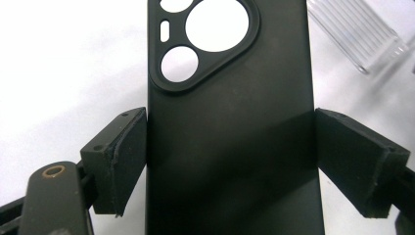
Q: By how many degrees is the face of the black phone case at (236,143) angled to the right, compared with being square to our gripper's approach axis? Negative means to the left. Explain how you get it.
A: Normal (right, down, forward): (-0.06, -0.12, -0.99)
Fingers: (0.00, -0.30, 0.95)
Result: -4
